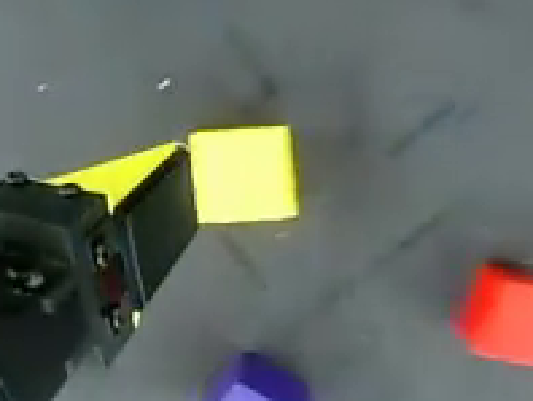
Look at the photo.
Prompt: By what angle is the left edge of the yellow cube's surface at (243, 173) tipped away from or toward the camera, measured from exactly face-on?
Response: away from the camera by 5°

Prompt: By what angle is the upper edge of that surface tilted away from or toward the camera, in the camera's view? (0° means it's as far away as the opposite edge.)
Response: toward the camera by 6°

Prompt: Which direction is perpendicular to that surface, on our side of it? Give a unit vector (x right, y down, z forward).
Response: (-0.05, 0.15, -0.99)

